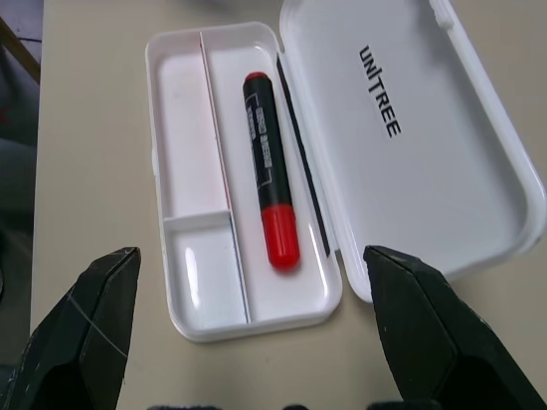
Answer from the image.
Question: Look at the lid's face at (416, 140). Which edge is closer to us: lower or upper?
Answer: lower

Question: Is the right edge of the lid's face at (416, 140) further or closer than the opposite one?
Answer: closer

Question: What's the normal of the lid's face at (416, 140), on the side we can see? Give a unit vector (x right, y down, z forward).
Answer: x=-0.86, y=-0.09, z=-0.50

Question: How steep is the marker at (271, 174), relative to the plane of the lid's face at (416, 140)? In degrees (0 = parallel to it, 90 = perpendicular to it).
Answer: 0°

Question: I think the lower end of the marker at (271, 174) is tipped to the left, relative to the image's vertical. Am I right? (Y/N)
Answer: N

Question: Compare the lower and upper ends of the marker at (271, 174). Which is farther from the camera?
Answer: upper

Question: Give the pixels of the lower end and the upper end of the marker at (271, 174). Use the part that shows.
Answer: (286, 271) and (255, 72)

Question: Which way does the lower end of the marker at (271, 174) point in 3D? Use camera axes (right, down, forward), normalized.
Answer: x=0.14, y=0.90, z=-0.41

